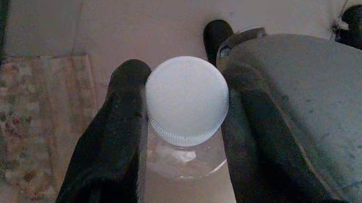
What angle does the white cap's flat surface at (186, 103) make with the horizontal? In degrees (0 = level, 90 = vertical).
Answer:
25°
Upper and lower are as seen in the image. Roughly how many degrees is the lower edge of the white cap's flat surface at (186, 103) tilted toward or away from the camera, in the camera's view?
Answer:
toward by 5°
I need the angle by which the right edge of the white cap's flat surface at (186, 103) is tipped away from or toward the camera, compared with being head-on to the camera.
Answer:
away by 2°
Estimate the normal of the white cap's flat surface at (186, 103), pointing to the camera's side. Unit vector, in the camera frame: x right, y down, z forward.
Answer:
[0.01, -0.10, -1.00]
